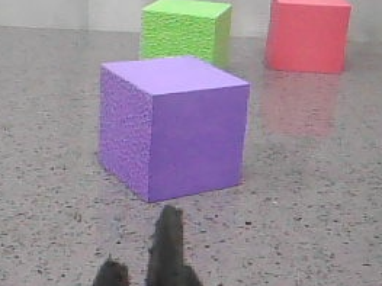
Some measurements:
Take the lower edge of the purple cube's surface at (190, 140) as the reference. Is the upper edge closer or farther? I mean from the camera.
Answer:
Closer
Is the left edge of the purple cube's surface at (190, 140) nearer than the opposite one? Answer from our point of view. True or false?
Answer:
True
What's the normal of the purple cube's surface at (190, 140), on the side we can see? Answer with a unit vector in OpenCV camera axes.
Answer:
x=0.52, y=0.35, z=-0.78
